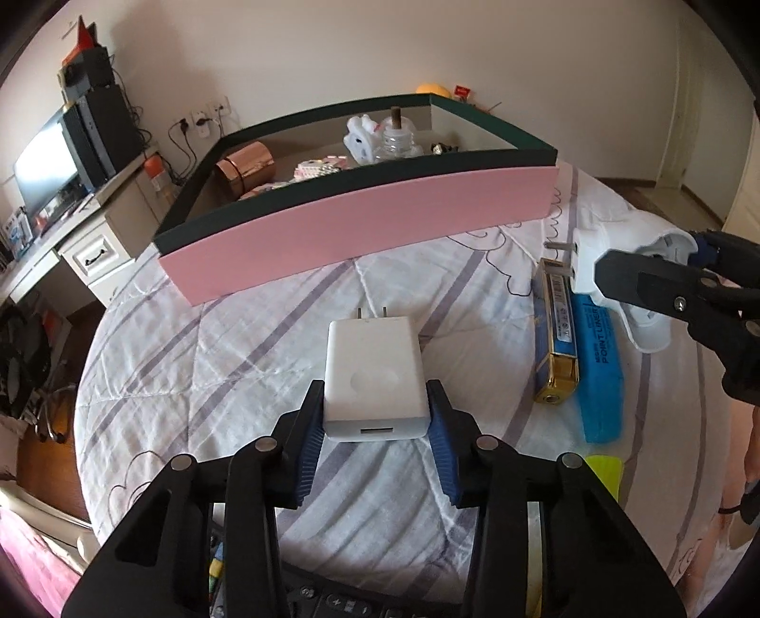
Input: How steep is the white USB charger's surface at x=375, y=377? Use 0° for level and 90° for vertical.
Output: 4 degrees
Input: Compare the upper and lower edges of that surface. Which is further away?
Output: Upper
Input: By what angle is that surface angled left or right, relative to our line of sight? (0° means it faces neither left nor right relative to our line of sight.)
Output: Left by 3 degrees
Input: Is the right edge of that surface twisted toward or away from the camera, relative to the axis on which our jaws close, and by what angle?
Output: Toward by 4 degrees
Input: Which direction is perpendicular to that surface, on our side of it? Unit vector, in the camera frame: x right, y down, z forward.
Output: [-0.04, -0.67, -0.74]
